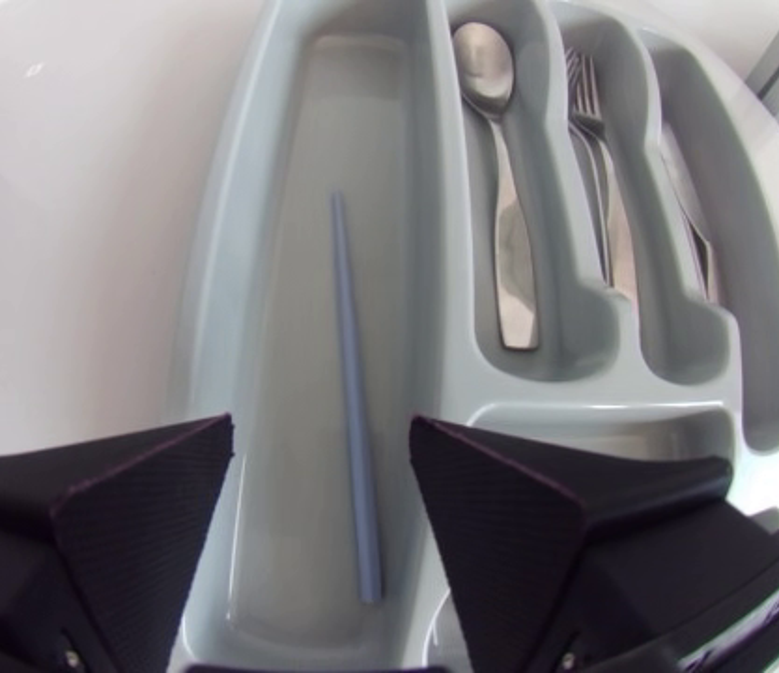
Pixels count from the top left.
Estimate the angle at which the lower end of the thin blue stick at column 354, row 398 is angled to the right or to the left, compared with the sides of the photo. to the right by 5 deg
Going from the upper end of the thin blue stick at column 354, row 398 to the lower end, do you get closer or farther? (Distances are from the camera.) closer
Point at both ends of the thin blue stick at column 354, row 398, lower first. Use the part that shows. column 371, row 603 and column 334, row 191
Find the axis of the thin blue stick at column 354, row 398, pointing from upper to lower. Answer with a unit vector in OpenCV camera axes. x=0.12, y=0.95, z=-0.29
